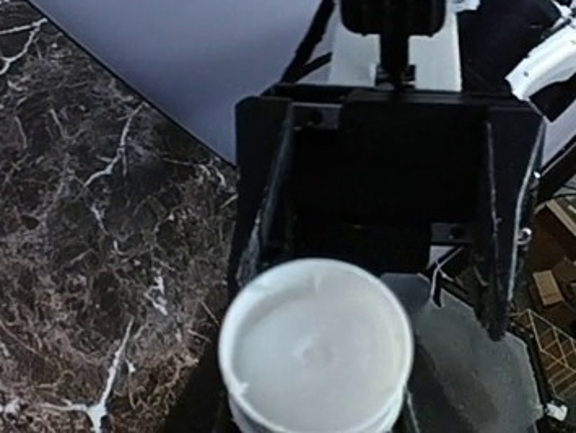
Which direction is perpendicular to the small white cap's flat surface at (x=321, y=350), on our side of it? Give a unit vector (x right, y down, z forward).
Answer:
(-0.10, -0.46, -0.88)
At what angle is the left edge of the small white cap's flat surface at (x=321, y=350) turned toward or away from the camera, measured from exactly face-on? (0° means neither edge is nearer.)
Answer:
3° away
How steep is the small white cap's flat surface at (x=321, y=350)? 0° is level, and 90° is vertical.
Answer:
48°
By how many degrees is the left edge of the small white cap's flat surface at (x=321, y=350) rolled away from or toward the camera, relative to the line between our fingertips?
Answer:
3° away
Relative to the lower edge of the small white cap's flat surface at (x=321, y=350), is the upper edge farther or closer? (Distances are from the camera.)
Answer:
farther
